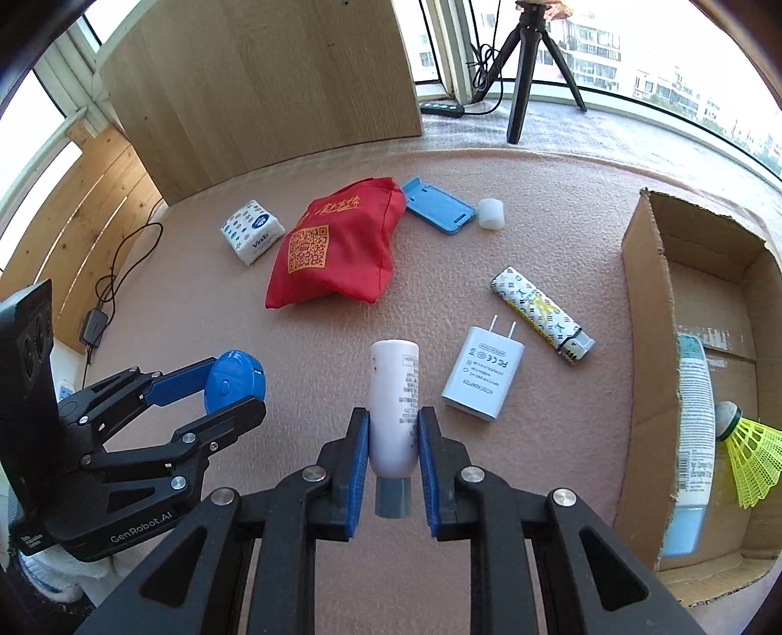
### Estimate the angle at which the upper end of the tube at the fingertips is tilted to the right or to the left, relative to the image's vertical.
0 deg

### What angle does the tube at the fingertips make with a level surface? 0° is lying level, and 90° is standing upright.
11 deg

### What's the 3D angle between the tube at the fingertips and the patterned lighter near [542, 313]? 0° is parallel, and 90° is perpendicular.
40 deg

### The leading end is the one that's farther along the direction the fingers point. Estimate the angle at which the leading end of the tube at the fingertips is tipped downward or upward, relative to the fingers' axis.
up by 62 deg

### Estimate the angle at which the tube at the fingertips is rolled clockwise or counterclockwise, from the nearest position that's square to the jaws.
0 deg

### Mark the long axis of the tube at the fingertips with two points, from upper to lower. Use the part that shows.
[394, 340] and [393, 517]

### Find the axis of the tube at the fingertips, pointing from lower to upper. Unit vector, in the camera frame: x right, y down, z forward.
[0.00, -0.96, 0.29]

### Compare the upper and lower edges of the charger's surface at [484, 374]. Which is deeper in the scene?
upper

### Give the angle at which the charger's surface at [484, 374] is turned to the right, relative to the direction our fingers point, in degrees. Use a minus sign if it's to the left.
-18

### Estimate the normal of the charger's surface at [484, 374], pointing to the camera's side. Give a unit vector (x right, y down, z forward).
[-0.25, -0.44, -0.86]

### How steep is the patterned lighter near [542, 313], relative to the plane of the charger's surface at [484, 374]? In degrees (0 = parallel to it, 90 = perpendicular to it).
0 deg

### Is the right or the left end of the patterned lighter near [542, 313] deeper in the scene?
left

